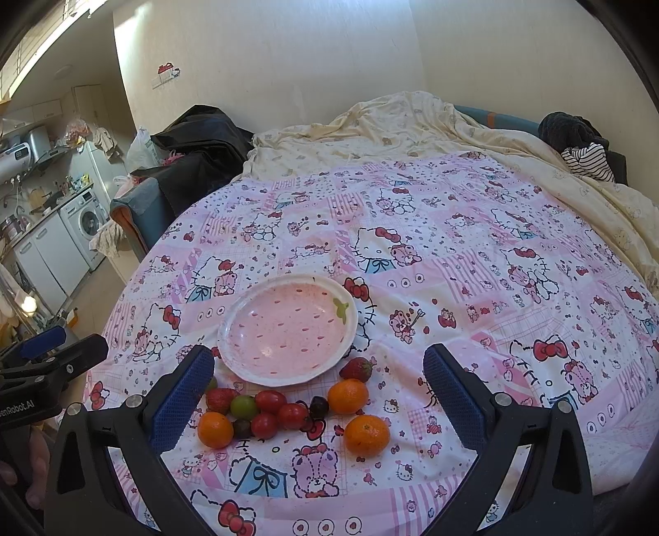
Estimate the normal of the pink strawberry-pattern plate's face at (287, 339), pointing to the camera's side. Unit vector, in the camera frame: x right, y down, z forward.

[-0.13, -0.78, -0.61]

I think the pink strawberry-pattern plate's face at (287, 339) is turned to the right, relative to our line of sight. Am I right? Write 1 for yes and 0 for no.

0

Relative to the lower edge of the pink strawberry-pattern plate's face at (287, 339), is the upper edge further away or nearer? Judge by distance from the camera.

further away

